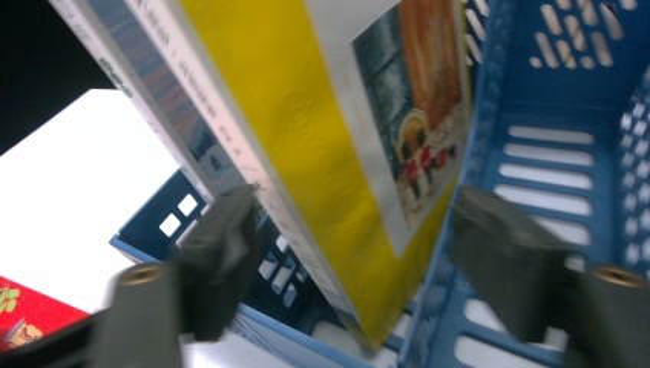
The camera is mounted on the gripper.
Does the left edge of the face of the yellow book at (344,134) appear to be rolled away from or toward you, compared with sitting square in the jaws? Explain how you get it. Normal (right, down, forward): [0.69, 0.18, -0.70]
Line between the fingertips: [1.00, 0.01, 0.01]
Result: toward
